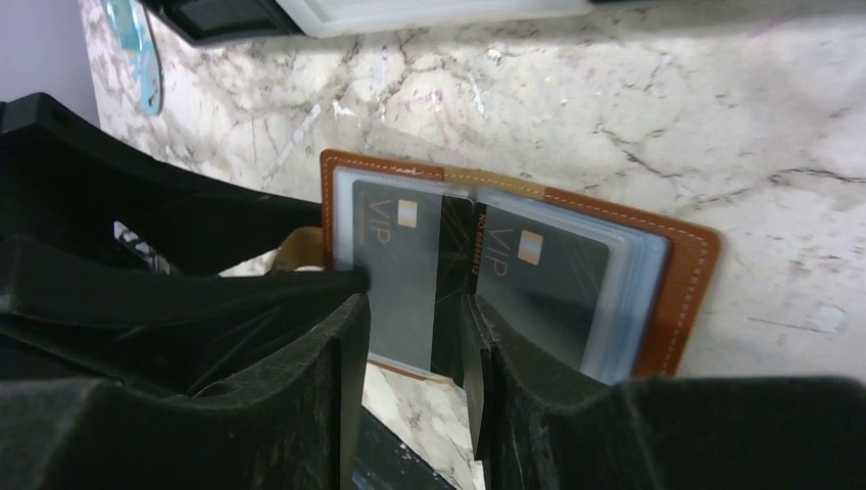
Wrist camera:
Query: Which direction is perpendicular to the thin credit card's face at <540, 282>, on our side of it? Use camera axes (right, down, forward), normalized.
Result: [-0.67, 0.23, -0.71]
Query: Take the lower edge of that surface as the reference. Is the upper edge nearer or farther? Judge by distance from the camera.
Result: nearer
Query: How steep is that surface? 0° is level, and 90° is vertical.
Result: 1°
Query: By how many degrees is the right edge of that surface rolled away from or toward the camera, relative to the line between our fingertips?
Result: toward by 42°
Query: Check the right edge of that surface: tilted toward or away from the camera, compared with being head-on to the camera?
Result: toward
